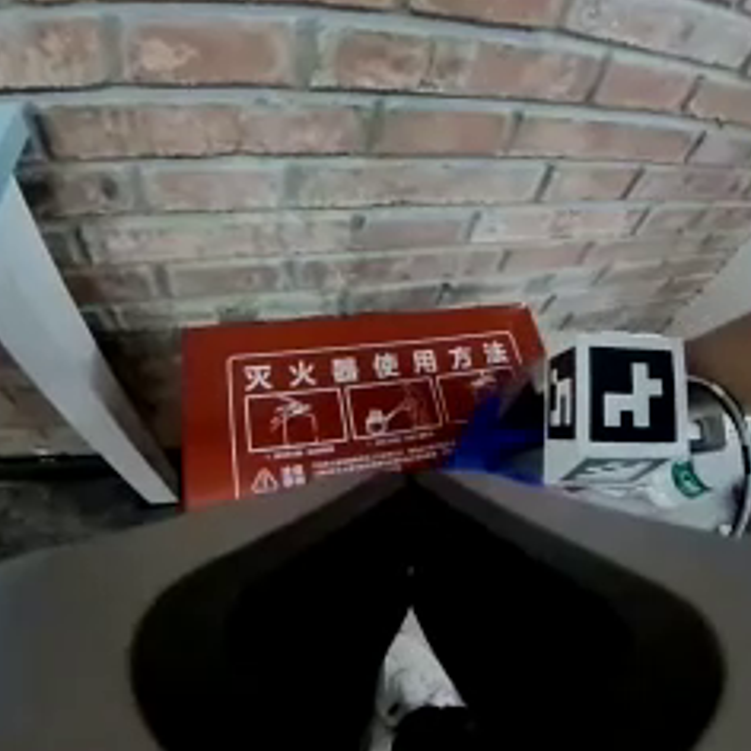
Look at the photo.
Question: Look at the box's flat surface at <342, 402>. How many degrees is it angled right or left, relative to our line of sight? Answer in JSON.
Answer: {"direction": "right", "degrees": 8}

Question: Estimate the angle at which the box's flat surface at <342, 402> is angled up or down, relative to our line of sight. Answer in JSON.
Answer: {"direction": "up", "degrees": 18}

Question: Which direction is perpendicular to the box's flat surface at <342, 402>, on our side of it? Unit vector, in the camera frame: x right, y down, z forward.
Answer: (0.20, -0.35, -0.92)

